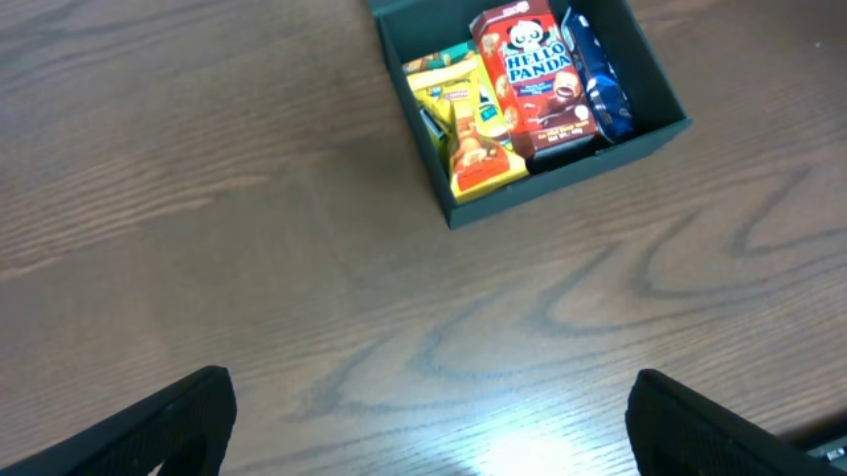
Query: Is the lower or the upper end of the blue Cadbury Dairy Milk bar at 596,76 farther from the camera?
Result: the upper end
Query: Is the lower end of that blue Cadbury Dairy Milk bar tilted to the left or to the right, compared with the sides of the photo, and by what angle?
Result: to the right by 23°
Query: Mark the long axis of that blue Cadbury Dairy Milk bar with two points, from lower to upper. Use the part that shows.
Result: 624,139 and 567,9
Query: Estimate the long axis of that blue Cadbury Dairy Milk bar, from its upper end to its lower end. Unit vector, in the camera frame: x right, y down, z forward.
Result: (0.31, 0.94, -0.16)
